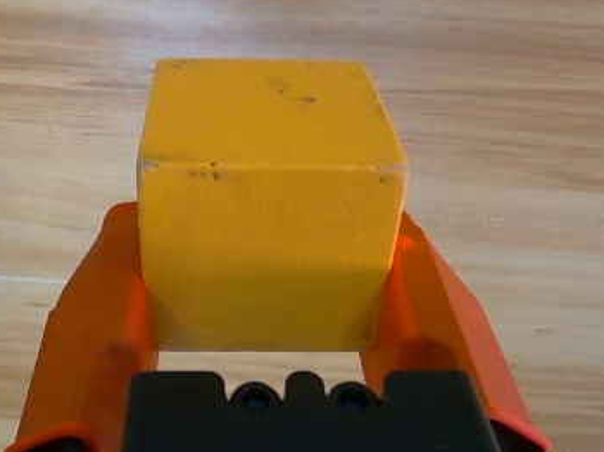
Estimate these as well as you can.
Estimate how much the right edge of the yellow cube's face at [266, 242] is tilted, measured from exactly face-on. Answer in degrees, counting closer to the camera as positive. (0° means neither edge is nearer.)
-4
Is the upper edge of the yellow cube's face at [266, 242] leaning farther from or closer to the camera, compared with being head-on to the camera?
closer
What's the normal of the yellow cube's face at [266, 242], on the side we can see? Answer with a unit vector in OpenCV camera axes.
[0.10, 0.57, -0.82]
